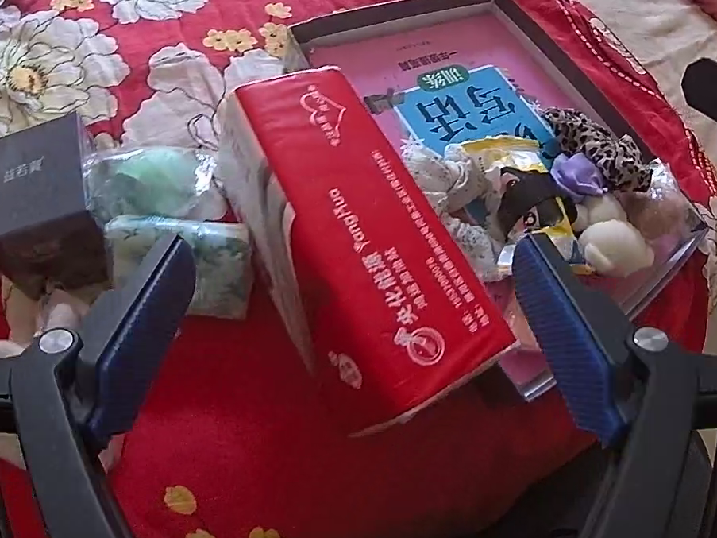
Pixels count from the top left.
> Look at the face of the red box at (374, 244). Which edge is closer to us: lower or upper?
Lower
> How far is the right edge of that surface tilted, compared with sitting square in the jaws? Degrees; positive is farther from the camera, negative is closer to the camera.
13
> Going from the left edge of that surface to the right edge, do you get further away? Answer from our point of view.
Yes
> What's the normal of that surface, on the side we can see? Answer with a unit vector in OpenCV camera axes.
[0.24, -0.38, -0.89]
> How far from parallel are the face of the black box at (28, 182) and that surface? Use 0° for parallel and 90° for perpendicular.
10 degrees
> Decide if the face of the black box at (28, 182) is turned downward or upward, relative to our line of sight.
Up
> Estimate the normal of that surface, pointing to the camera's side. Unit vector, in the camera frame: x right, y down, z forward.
[0.06, -0.39, -0.92]
